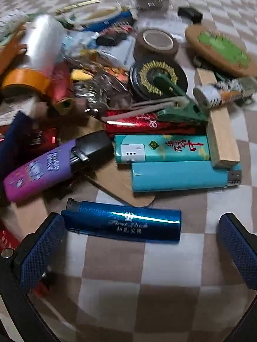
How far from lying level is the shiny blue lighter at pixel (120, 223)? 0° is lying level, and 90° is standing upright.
1 deg.
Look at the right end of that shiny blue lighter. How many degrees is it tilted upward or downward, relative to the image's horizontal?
Downward by 7 deg.
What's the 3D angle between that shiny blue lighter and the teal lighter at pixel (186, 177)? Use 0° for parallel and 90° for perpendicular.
7 deg.
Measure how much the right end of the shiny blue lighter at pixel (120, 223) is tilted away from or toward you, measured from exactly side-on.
Toward me by 6 deg.
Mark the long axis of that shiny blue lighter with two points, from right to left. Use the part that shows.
(181, 228) and (60, 213)
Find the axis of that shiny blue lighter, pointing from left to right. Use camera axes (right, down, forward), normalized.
(0.99, 0.10, -0.09)
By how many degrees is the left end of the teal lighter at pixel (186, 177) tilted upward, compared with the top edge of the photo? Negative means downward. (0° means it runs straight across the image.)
1
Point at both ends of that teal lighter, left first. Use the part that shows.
(131, 176) and (241, 177)
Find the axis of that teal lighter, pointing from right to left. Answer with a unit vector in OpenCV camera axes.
(-1.00, -0.03, 0.00)
